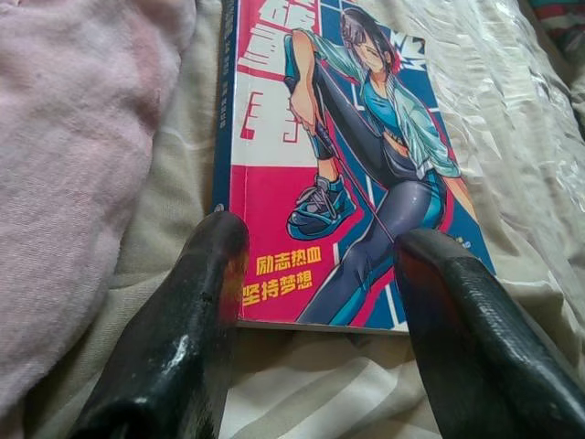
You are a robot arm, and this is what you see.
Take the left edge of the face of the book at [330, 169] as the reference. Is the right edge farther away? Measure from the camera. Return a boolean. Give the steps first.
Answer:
Normal (right, down, forward): x=0.51, y=-0.39, z=-0.77
Result: true
